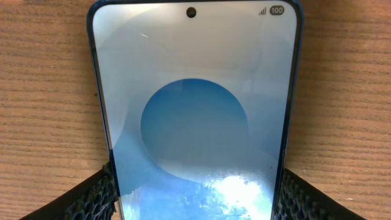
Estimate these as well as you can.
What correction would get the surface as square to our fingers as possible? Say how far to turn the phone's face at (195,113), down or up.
turn it 8° down

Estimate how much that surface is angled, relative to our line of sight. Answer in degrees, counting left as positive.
3

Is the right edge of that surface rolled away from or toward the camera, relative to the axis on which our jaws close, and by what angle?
2° toward the camera

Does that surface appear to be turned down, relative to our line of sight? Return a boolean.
true

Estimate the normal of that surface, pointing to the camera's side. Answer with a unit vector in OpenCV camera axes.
x=-0.04, y=0.31, z=-0.95

